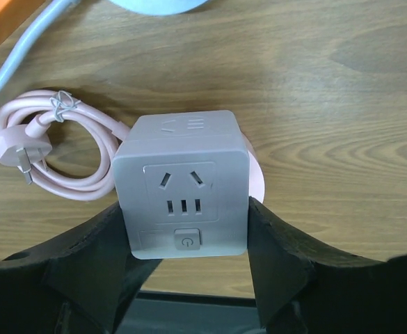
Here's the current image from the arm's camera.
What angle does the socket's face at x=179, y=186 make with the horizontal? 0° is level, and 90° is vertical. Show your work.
Normal (right, down, forward): [0.00, 0.47, -0.89]
Up: [-0.13, 0.55, -0.83]
Result: 9 deg.
